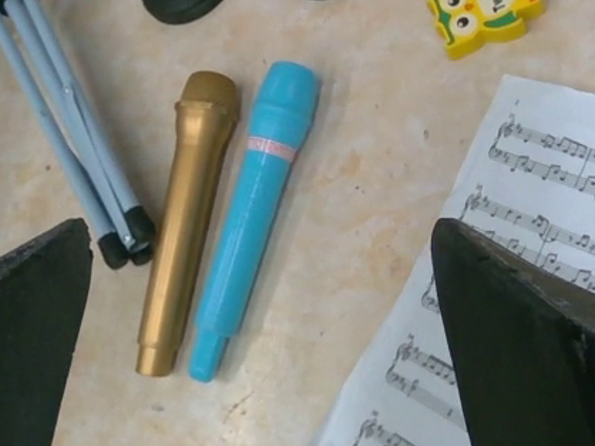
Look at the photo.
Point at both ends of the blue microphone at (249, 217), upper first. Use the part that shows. (297, 64) and (198, 380)
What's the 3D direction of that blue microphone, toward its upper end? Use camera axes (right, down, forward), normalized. (0.29, -0.96, 0.00)
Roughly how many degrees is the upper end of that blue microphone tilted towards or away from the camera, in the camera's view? Towards by 1°.
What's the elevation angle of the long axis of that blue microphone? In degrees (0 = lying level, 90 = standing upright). 5°.
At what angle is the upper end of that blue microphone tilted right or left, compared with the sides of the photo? Right by 17°.
